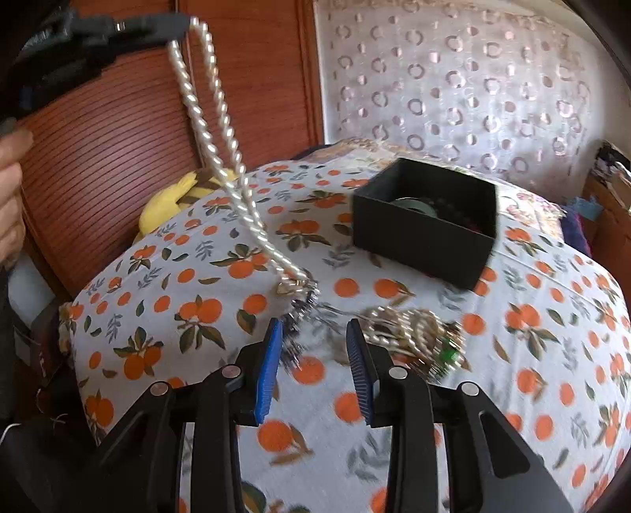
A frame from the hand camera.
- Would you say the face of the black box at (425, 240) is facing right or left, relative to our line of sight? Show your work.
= Normal (right, down, forward): [-0.59, 0.58, -0.56]
Result: left
